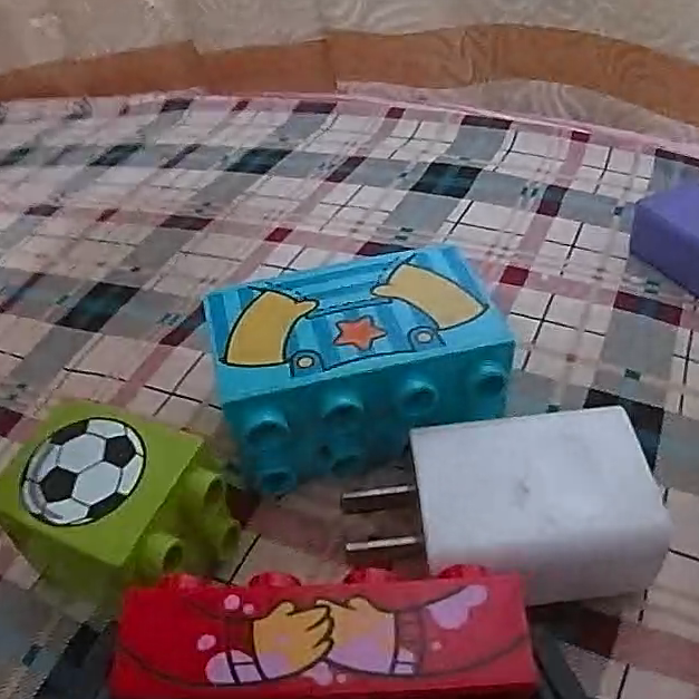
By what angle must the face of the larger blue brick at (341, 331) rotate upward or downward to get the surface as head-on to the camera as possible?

Turn it down by 48 deg

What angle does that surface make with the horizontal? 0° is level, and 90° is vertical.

4 deg

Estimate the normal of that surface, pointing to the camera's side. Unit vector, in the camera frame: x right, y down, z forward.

(-0.06, -0.72, -0.69)

